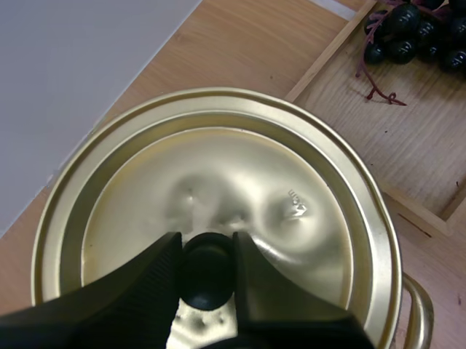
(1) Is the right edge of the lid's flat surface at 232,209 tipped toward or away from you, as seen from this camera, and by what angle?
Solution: toward by 5 deg
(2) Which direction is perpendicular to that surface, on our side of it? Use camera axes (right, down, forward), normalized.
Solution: (-0.08, -0.06, -0.99)
